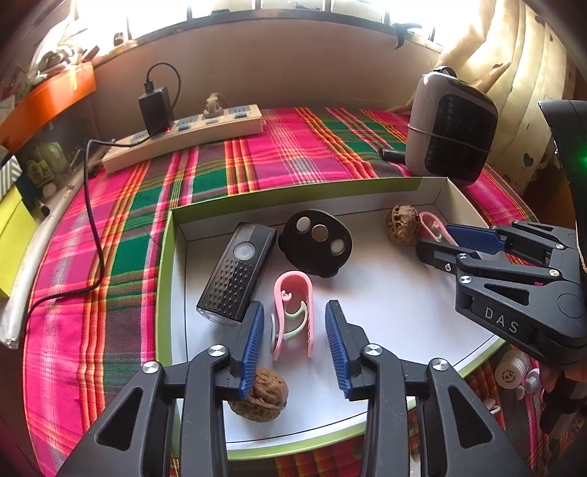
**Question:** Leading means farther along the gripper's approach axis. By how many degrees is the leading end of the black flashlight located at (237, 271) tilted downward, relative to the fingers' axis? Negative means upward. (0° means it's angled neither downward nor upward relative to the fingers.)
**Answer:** -37

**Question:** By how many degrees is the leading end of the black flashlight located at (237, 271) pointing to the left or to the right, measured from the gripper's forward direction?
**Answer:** Right by 19 degrees

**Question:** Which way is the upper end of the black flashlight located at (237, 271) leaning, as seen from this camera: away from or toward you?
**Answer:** Away

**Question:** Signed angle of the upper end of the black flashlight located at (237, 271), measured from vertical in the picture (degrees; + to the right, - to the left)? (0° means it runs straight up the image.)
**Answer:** 25

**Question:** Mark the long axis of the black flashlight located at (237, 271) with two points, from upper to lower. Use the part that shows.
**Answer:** (261, 221) and (215, 321)

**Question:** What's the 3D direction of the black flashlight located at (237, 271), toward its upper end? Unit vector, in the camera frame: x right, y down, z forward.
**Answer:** (0.26, -0.74, 0.62)

